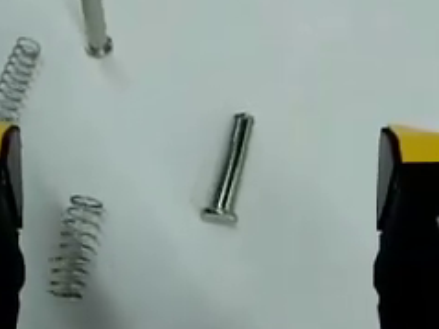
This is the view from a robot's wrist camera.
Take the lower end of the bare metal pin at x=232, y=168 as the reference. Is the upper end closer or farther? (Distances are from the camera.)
Farther.
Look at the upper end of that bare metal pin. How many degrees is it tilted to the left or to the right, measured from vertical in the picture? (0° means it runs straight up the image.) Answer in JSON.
{"direction": "right", "degrees": 15}
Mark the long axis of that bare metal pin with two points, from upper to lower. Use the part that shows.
x=246, y=113 and x=216, y=223
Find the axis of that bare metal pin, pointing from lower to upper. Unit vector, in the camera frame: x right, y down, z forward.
[0.24, -0.91, 0.33]
